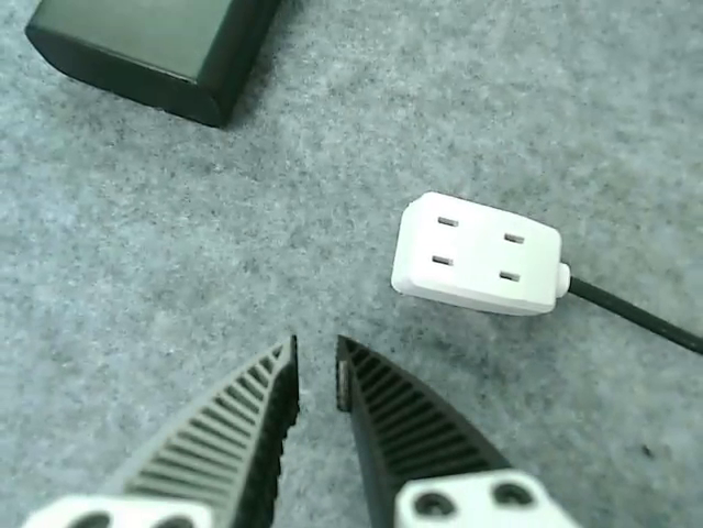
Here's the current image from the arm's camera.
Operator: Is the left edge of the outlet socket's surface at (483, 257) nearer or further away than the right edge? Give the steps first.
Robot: Normal (right, down, forward): [0.20, -0.14, -0.97]
Result: Nearer.
